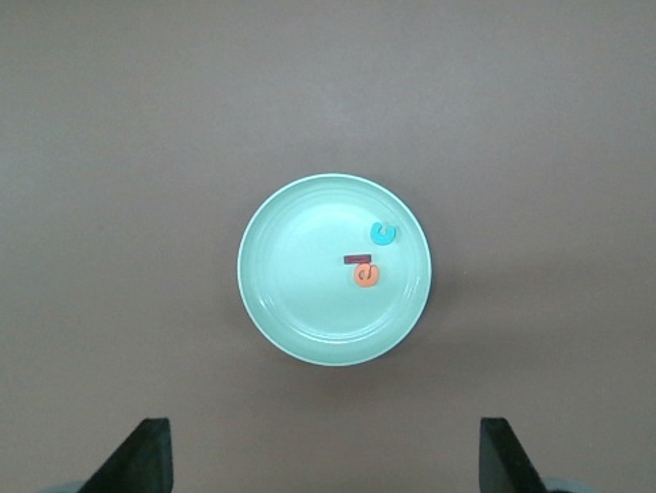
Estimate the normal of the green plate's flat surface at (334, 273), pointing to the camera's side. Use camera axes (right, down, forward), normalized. x=-0.11, y=0.12, z=-0.99
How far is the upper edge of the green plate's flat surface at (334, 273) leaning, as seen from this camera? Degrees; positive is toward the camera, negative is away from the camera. 10
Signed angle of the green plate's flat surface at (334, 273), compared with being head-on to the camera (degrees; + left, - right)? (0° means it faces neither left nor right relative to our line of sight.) 6
